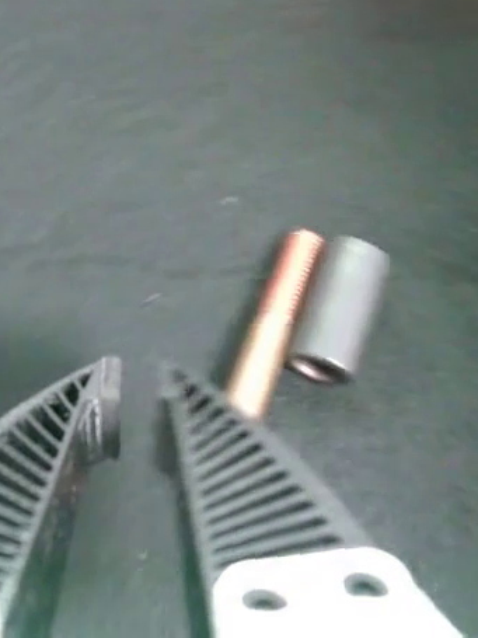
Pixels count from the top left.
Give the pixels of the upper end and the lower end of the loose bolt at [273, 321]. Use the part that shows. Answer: [304, 229] and [242, 413]
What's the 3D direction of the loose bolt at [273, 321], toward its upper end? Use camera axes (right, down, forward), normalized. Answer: x=0.31, y=-0.85, z=0.44
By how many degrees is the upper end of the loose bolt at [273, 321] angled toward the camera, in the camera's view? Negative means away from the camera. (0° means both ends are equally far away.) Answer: -27
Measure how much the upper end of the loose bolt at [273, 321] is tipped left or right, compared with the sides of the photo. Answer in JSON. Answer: {"direction": "right", "degrees": 19}
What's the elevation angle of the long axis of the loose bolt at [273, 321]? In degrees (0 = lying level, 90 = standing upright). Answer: 4°
